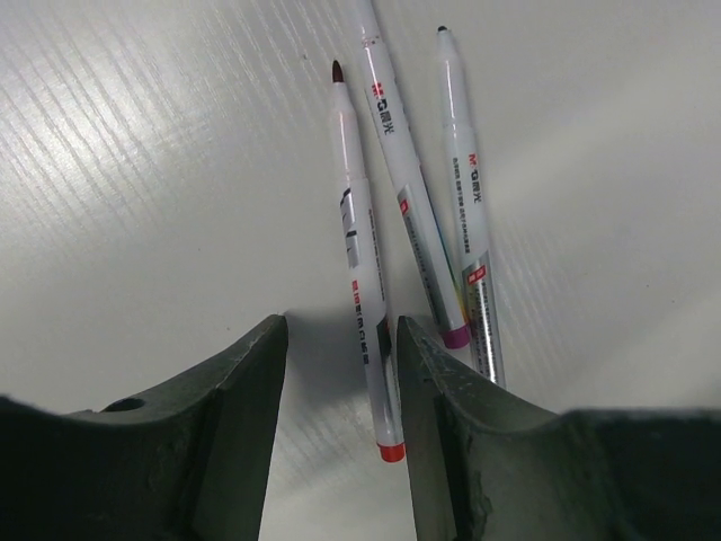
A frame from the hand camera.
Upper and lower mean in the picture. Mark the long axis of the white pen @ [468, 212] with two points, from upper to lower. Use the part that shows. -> [443, 26] and [491, 386]
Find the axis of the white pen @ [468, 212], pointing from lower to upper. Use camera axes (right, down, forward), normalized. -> (-0.17, -0.97, -0.17)
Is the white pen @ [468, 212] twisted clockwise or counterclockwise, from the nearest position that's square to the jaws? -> Counterclockwise.
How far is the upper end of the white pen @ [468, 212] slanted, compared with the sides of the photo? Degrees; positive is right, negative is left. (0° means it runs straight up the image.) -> -7
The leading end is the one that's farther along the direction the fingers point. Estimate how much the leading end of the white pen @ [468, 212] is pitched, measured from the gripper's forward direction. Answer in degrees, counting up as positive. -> 51
